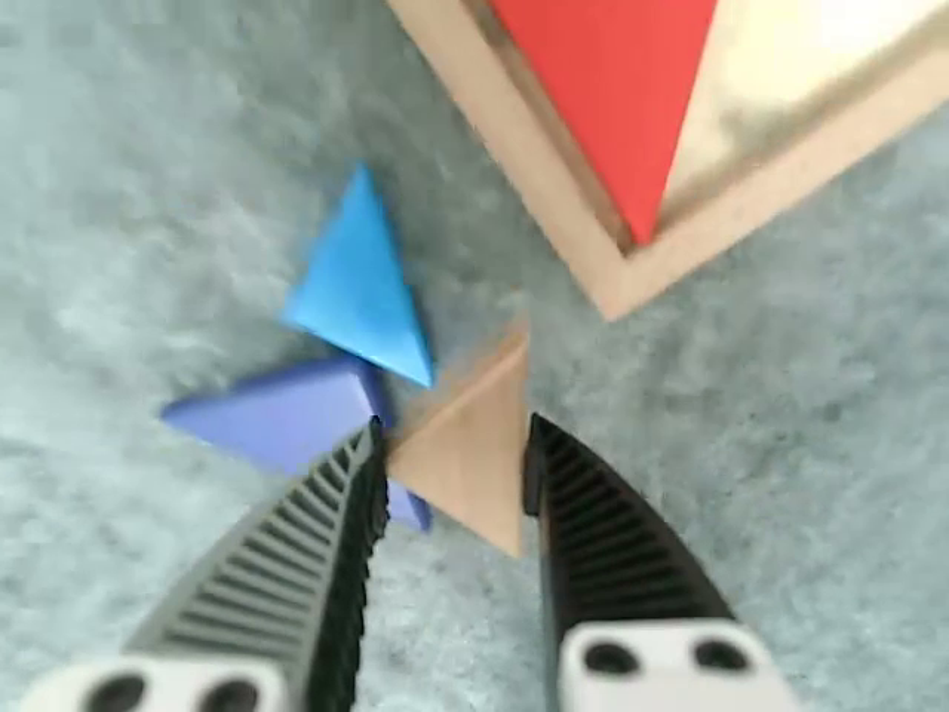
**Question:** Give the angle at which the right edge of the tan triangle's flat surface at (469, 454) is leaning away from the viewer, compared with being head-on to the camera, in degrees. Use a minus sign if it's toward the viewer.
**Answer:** 0

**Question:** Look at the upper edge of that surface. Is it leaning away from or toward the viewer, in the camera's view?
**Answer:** toward

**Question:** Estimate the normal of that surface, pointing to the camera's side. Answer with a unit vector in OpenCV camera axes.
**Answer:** (0.01, 0.54, -0.84)

